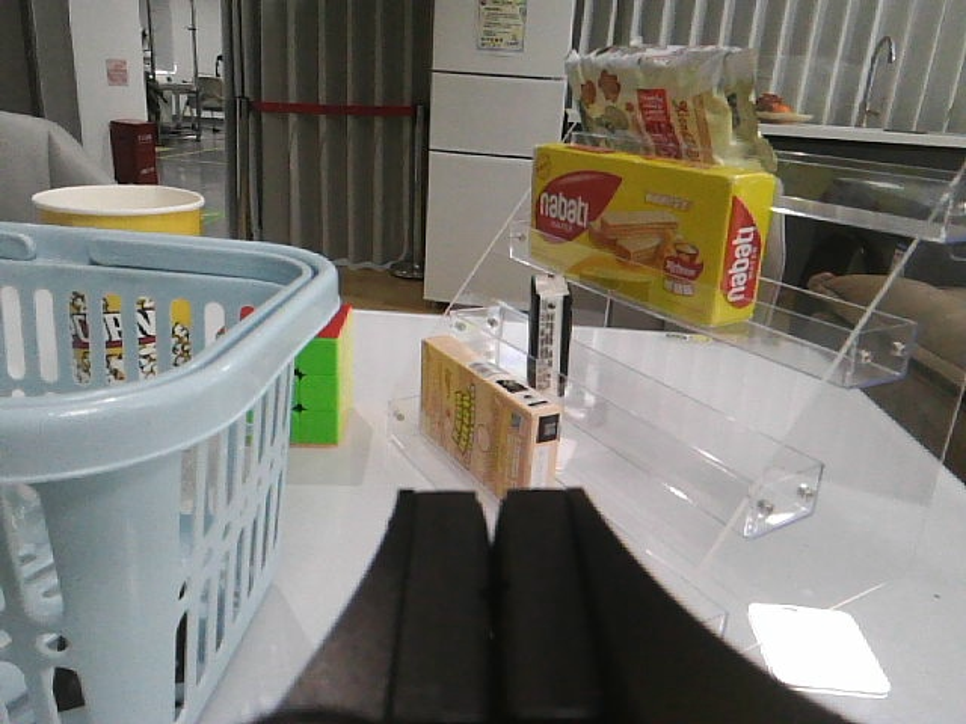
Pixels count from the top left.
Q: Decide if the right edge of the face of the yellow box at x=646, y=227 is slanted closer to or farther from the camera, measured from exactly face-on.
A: Closer.
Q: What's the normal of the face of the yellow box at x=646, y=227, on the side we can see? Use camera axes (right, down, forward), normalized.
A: [-0.85, 0.17, -0.50]
